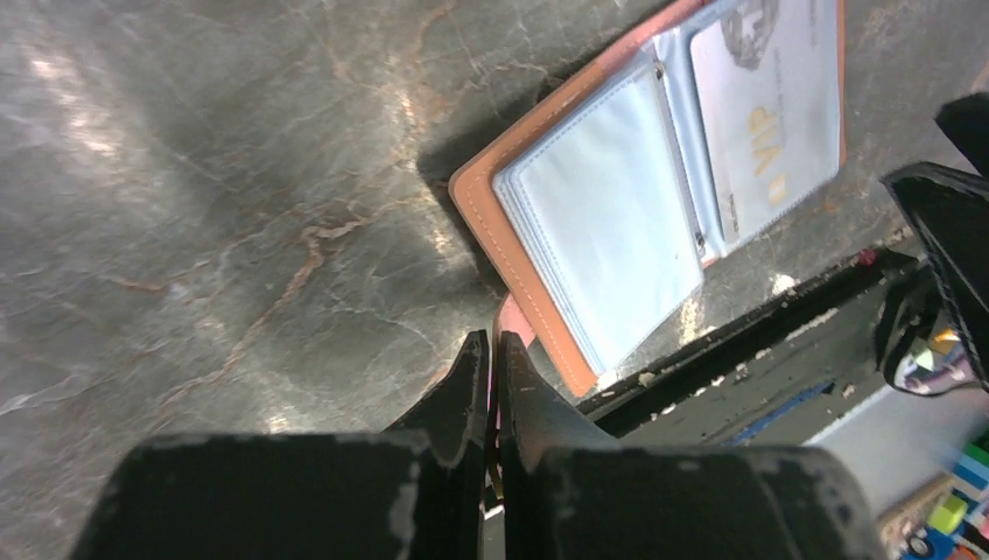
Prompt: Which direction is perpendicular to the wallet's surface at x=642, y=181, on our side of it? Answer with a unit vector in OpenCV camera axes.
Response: x=0.47, y=0.36, z=-0.81

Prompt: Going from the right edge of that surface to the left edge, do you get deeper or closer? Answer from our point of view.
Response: Closer

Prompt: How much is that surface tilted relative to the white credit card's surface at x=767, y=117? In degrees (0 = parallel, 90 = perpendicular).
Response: 2°

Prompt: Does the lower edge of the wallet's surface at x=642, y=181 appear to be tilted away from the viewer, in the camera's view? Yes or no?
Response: Yes

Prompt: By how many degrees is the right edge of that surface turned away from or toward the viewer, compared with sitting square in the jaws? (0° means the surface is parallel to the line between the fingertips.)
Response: Away by 28°

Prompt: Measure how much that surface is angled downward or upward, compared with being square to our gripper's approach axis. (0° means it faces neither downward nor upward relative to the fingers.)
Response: Up by 26°

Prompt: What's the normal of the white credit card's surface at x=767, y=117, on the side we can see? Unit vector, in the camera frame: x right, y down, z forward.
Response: x=0.46, y=0.39, z=-0.80

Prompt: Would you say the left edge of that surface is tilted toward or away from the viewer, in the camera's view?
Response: Toward

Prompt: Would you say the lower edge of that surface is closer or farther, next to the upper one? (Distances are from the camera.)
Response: Farther

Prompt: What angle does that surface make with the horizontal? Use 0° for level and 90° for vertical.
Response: 2°

